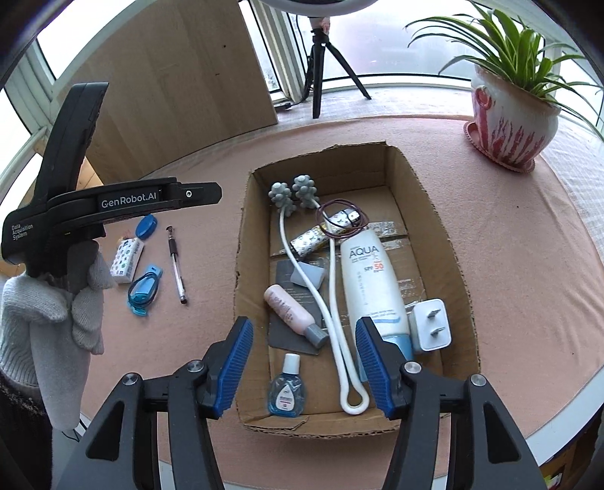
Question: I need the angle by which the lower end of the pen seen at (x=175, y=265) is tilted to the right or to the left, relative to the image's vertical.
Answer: Right by 11 degrees

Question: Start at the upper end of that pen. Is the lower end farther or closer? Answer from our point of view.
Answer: Closer

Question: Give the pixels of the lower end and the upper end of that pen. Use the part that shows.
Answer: (x=184, y=304) and (x=169, y=226)

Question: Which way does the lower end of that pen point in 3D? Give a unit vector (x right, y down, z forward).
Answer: x=0.47, y=0.70, z=-0.54

